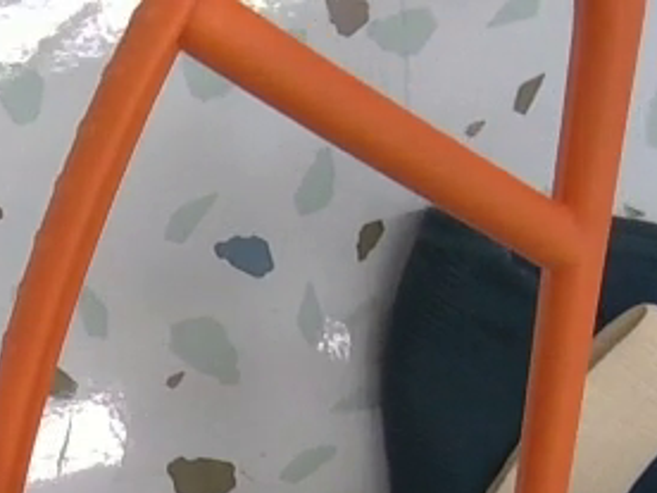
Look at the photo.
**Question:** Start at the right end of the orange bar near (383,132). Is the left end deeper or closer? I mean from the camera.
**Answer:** Closer.

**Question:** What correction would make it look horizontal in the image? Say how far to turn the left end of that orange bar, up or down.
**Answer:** Turn it 33 deg down.

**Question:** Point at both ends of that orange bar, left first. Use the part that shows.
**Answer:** (193,11) and (576,256)

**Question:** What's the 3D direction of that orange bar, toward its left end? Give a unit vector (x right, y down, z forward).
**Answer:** x=-0.75, y=-0.44, z=-0.49

